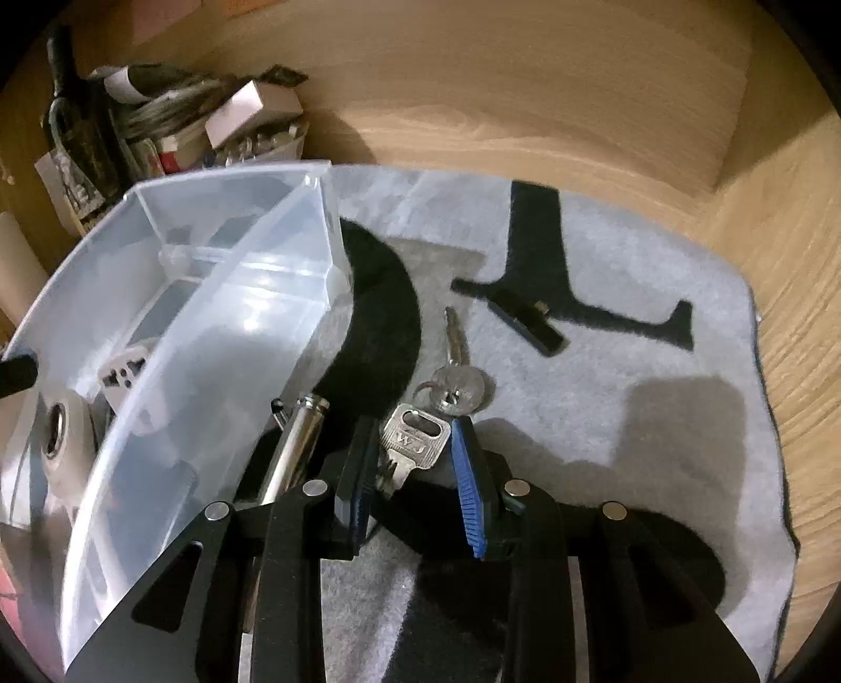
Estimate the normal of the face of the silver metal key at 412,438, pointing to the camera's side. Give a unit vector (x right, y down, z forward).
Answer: (0.00, -0.57, -0.82)
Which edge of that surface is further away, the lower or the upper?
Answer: Upper.
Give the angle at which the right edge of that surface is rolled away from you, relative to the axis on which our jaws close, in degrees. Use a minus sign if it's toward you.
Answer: -1
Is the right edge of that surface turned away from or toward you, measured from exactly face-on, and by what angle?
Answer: 1° toward.
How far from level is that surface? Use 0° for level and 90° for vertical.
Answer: 1°.
